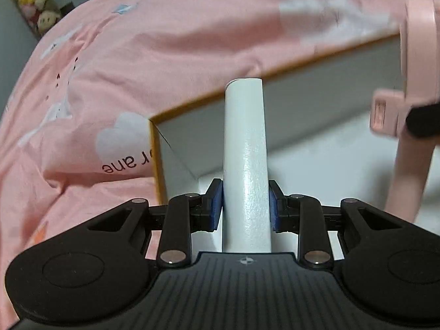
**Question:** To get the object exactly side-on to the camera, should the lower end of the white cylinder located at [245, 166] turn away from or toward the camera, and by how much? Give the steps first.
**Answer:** Ends: lower [247, 253]; upper [244, 78]
Axis, upper to lower (right, down, forward): (-0.03, 0.94, -0.33)
Result: turn it away from the camera by 22 degrees

